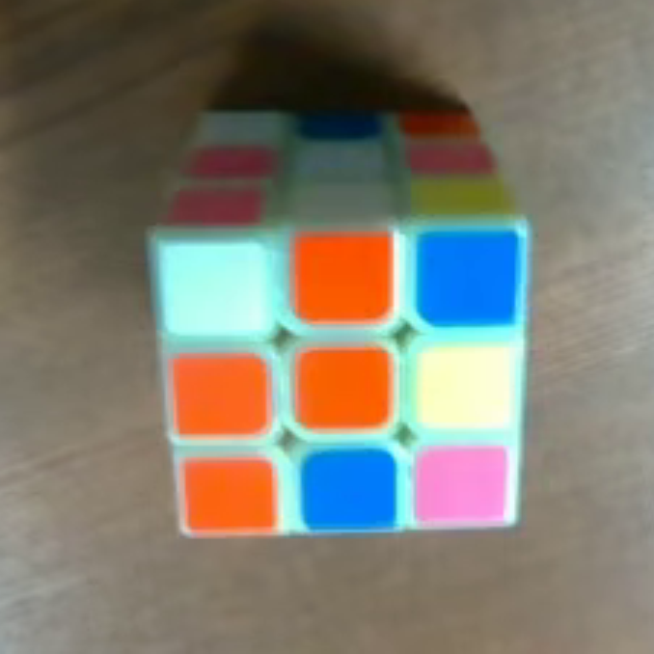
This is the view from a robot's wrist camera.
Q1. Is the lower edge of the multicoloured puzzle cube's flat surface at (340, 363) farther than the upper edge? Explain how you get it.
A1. Normal (right, down, forward): (0.00, 0.50, -0.87)
Result: yes

